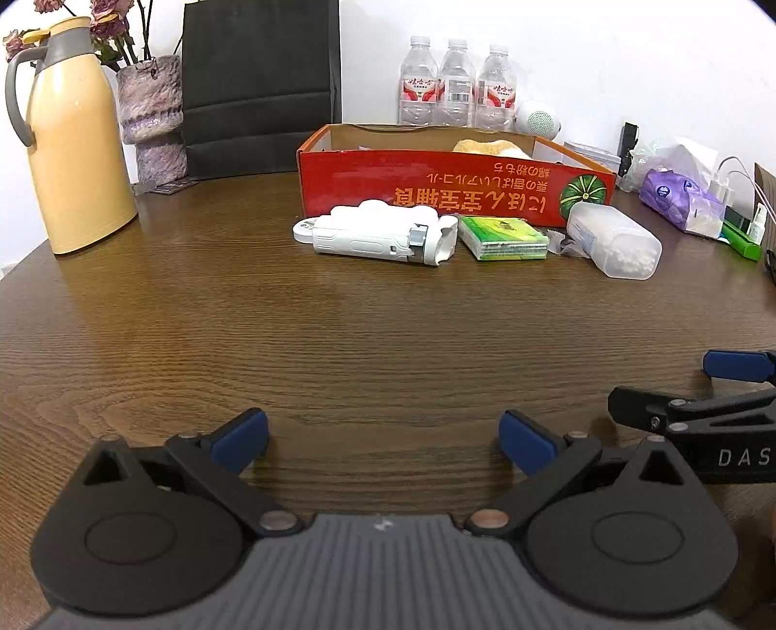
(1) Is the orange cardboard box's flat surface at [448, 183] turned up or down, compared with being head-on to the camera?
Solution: down
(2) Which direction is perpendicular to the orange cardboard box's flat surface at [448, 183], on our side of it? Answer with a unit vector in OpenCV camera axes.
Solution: x=0.04, y=0.63, z=-0.77
